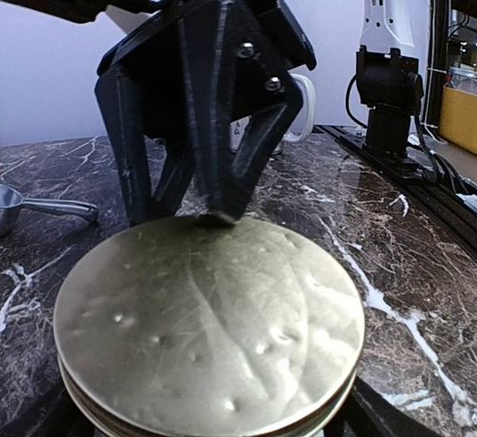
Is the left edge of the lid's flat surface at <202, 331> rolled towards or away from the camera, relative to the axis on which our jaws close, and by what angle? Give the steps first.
Normal (right, down, forward): x=0.04, y=-0.85, z=-0.52
Line between the fingertips: x=0.99, y=-0.02, z=0.11
Result: 0°

